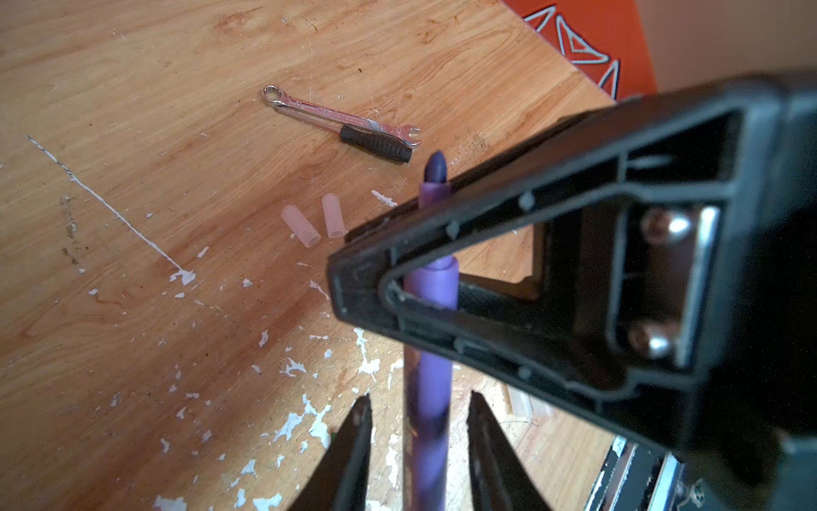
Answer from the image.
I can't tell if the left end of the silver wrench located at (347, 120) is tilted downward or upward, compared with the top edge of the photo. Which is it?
Up.

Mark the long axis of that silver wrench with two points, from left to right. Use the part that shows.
(261, 99) and (421, 137)

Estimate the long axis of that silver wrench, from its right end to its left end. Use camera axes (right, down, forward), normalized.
x=-0.98, y=-0.16, z=-0.14

